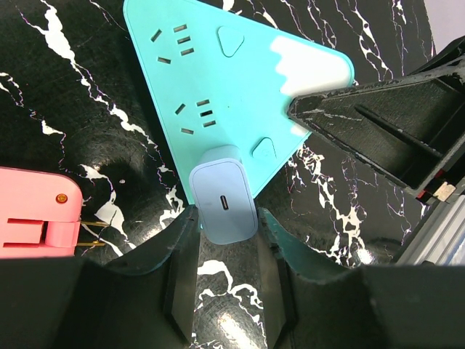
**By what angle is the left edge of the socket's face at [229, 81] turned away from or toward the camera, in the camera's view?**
away from the camera by 3°

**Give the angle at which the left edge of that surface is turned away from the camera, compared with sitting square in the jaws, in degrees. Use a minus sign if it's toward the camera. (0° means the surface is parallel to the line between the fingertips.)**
2

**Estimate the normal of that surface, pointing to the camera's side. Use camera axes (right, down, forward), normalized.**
[-0.04, 0.25, -0.97]

